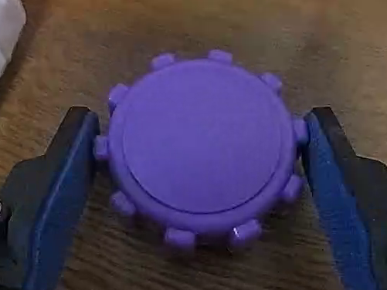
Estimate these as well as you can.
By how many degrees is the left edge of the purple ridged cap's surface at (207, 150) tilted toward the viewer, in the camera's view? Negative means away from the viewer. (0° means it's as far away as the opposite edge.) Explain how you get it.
Normal (right, down, forward): [0.02, -0.29, -0.96]
Result: 3

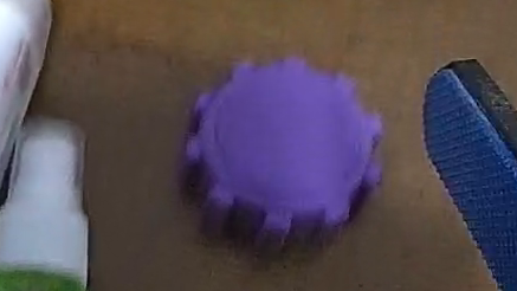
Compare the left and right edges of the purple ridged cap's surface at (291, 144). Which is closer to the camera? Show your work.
Normal (right, down, forward): [0.15, -0.48, -0.87]
Result: the left edge

